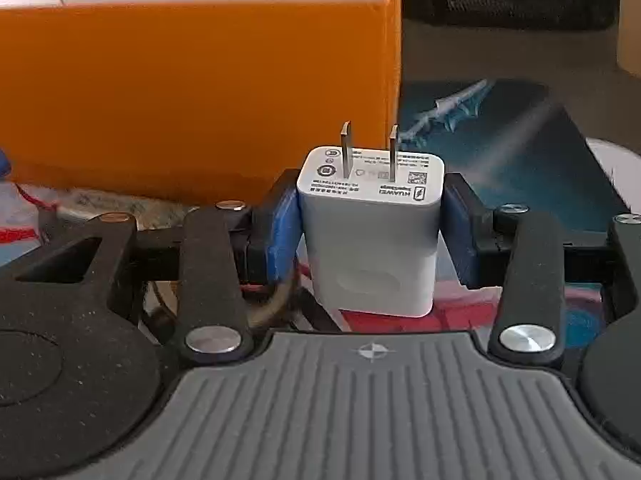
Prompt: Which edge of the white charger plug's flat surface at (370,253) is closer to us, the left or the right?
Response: the right edge

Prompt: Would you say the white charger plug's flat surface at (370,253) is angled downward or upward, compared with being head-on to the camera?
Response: downward

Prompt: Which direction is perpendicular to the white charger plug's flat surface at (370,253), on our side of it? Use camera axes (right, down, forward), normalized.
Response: (-0.23, 0.68, -0.70)

